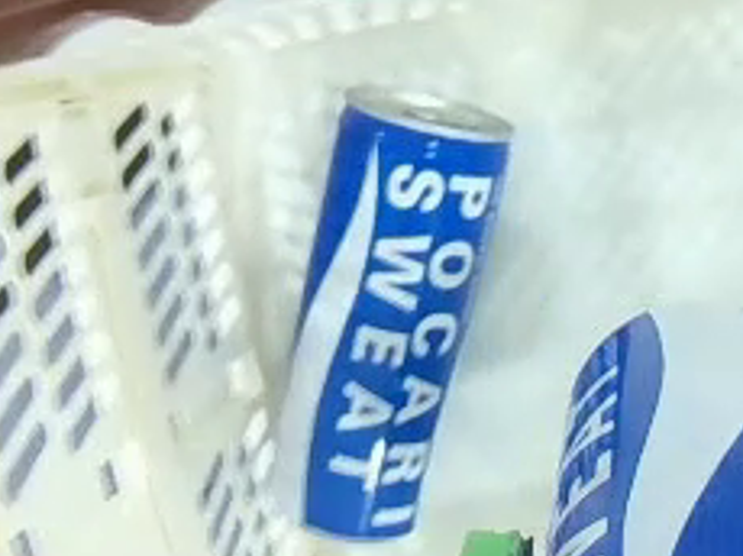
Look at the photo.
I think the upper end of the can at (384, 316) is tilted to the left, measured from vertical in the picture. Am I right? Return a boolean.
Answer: false
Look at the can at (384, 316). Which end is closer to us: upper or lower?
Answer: upper
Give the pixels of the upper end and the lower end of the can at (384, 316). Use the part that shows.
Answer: (436, 97) and (338, 537)
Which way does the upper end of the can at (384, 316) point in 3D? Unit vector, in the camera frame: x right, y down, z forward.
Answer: [0.21, -0.95, -0.24]
